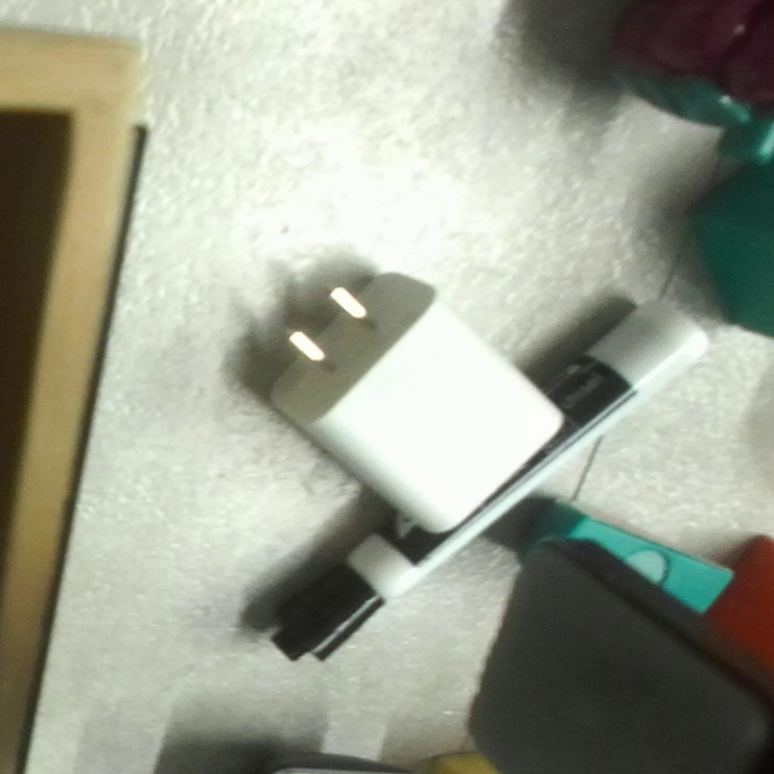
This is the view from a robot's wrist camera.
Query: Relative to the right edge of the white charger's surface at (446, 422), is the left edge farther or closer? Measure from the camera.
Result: closer
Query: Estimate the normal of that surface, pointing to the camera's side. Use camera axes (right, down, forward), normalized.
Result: [0.52, 0.33, -0.79]
